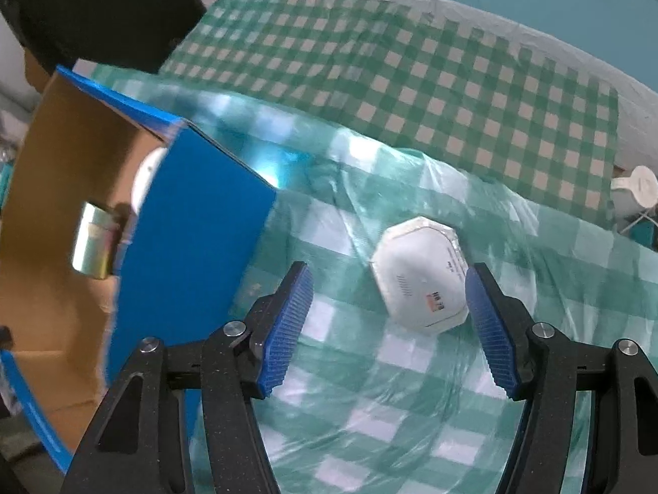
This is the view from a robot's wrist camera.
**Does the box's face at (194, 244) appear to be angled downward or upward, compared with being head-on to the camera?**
Down.

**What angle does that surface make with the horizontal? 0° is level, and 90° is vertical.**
88 degrees.

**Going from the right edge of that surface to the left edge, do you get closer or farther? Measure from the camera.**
Closer.

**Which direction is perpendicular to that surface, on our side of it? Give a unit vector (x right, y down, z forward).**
x=0.90, y=0.37, z=-0.22

